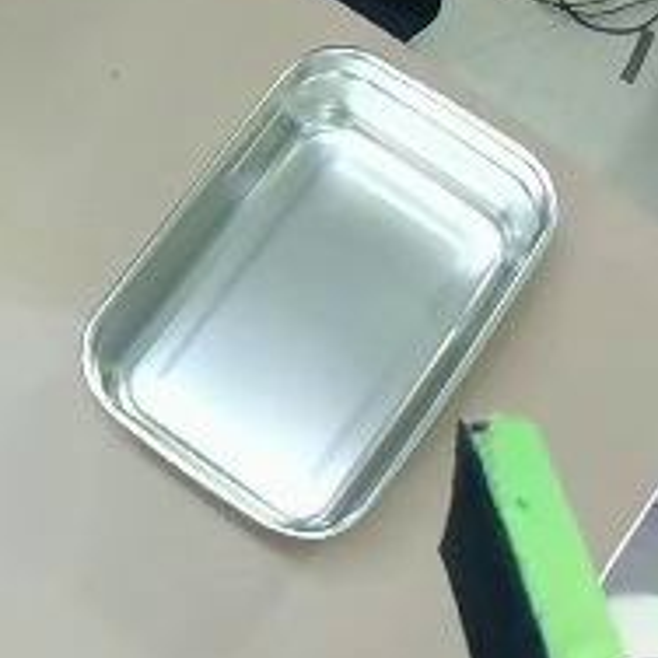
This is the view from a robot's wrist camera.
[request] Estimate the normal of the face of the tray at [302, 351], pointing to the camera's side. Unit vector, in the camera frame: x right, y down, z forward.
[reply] [0.12, -0.27, -0.96]
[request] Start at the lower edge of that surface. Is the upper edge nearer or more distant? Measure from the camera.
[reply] more distant
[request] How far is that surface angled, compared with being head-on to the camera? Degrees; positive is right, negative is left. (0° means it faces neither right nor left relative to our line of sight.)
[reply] 6
